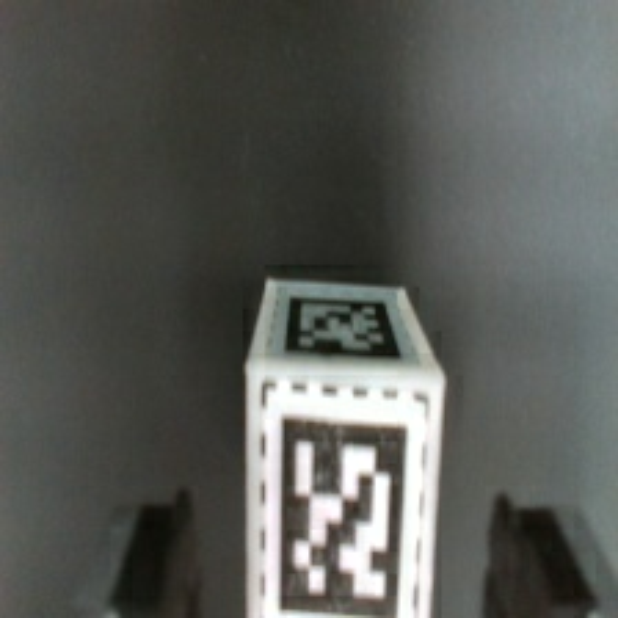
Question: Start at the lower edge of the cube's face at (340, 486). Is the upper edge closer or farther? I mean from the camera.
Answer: Closer.

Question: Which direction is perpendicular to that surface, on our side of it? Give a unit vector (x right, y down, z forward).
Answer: [-0.01, 0.27, -0.96]

